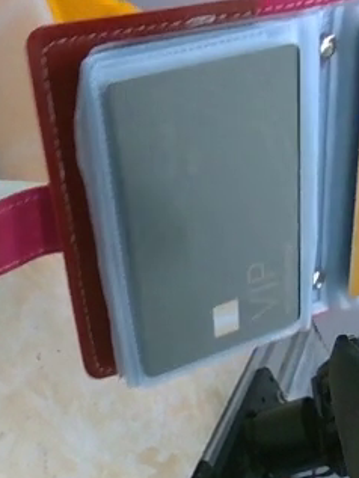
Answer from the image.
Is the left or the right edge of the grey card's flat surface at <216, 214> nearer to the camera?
the left edge

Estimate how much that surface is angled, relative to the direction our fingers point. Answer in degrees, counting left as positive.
-26

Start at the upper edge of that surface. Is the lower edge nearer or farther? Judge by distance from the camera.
farther

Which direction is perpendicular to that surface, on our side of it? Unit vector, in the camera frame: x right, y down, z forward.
[0.44, 0.34, -0.83]

